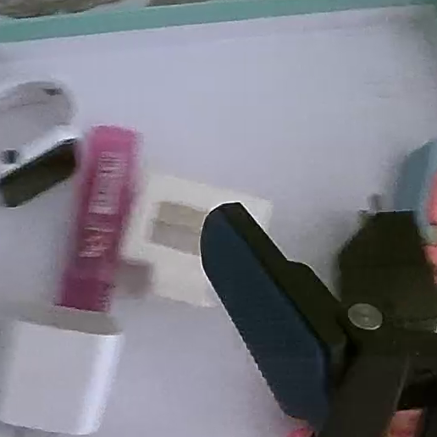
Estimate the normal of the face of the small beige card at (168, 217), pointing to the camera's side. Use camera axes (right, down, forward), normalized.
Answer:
(0.31, 0.08, -0.95)
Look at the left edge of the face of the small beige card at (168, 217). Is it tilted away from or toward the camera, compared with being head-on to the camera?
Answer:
Toward
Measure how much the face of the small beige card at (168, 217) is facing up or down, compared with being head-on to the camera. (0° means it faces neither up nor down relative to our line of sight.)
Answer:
Down by 5 degrees
